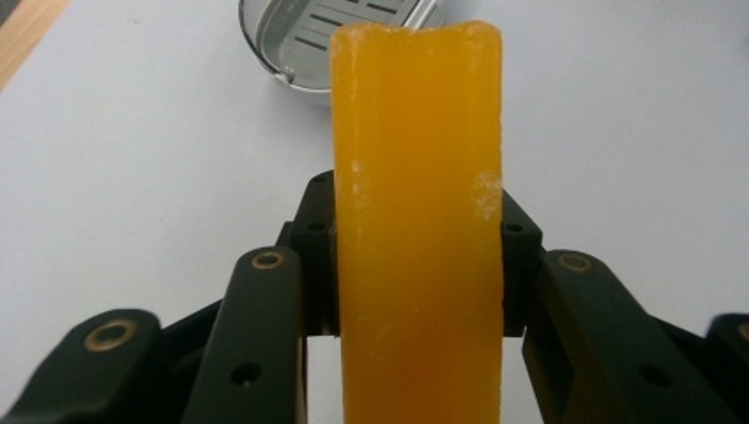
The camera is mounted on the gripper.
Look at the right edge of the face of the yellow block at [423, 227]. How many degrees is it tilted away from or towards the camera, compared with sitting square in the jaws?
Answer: Away by 2°
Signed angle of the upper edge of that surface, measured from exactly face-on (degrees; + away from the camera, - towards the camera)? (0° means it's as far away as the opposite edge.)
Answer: -6
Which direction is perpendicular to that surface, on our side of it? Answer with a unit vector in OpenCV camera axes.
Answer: [0.04, 0.07, -1.00]
